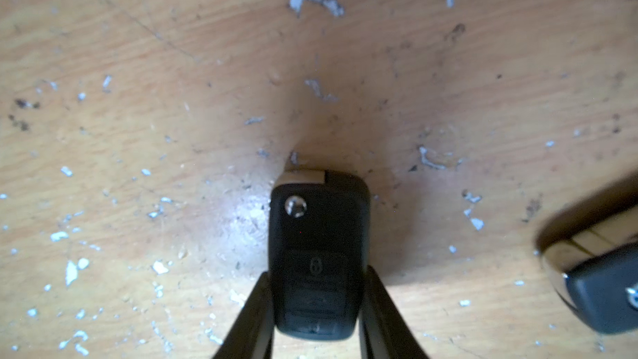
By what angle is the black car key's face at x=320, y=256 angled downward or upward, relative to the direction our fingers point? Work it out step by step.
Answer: Normal (right, down, forward): (-0.03, 0.30, -0.95)
Fingers: (-0.03, -0.55, 0.83)
Result: 16 degrees up
